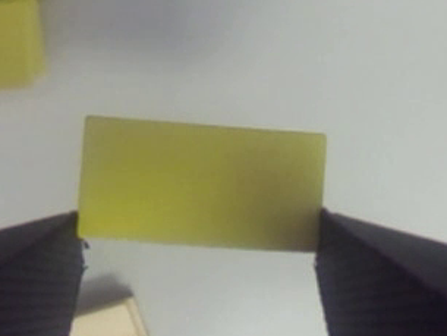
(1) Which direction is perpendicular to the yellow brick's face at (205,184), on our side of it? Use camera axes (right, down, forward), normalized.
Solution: x=0.07, y=0.03, z=-1.00
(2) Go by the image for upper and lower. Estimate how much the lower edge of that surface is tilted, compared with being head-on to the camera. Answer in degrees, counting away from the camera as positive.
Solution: 3
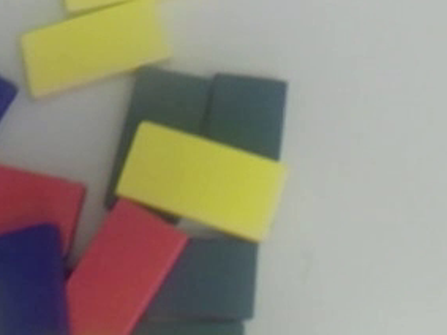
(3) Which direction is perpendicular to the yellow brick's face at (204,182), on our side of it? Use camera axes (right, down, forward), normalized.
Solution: x=-0.01, y=-0.23, z=-0.97
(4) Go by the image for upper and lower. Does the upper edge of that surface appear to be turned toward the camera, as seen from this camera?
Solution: no
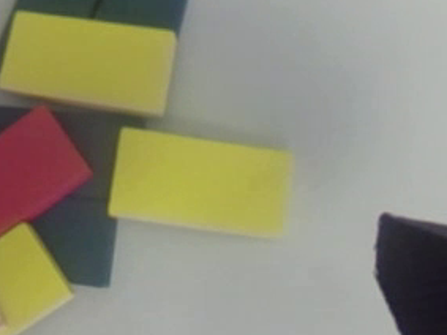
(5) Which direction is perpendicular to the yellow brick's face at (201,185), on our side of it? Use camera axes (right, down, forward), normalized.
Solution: x=0.05, y=-0.17, z=-0.98
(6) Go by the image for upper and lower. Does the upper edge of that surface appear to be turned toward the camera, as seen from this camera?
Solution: no
